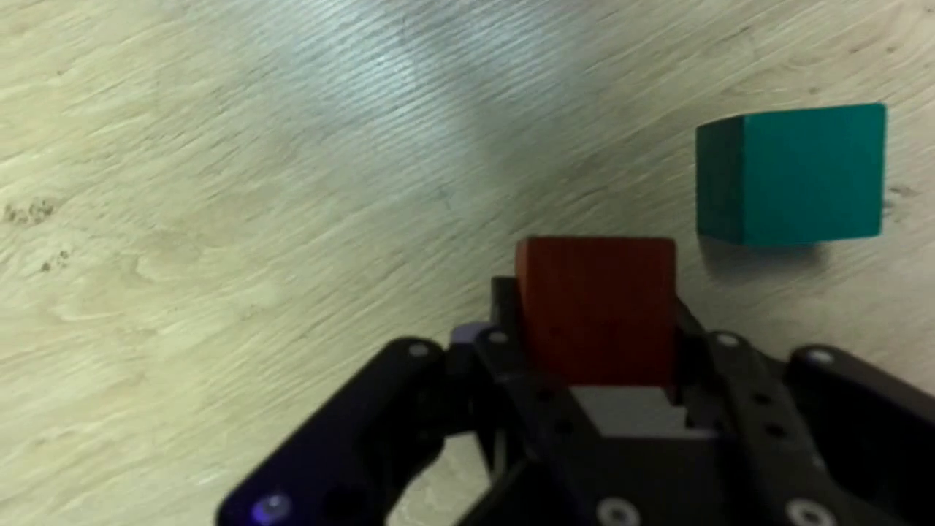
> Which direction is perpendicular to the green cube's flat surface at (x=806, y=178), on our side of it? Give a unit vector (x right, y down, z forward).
x=-0.10, y=0.18, z=-0.98
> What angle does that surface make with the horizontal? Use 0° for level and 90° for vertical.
3°
